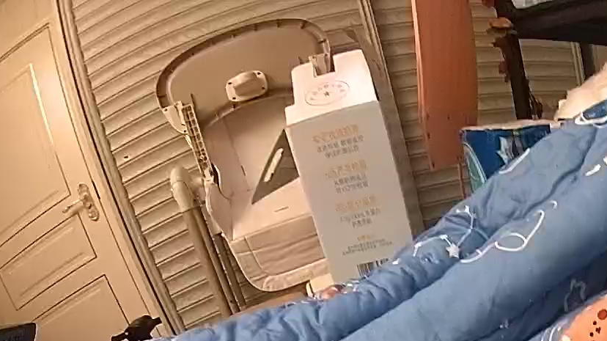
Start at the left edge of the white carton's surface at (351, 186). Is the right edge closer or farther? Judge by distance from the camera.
Closer.
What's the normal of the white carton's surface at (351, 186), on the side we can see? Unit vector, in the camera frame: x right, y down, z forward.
x=-0.24, y=0.12, z=-0.96
